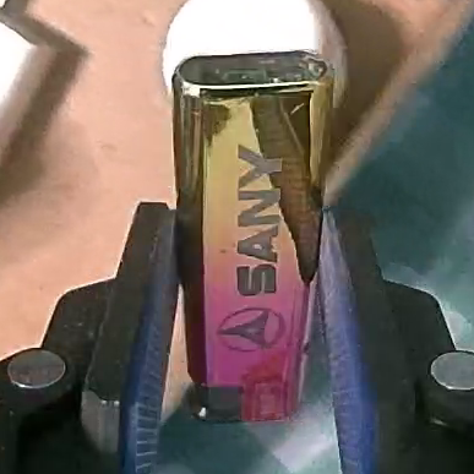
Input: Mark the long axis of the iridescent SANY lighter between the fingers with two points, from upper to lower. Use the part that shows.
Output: 259,50 and 241,421
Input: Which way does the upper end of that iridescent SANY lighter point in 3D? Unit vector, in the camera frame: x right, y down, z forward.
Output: x=0.04, y=-0.89, z=-0.46
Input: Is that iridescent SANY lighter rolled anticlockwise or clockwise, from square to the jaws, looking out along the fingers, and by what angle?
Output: 2 degrees clockwise.
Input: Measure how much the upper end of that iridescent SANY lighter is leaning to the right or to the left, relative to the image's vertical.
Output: 3 degrees right.
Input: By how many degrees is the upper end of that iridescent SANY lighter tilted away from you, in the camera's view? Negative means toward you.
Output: -29
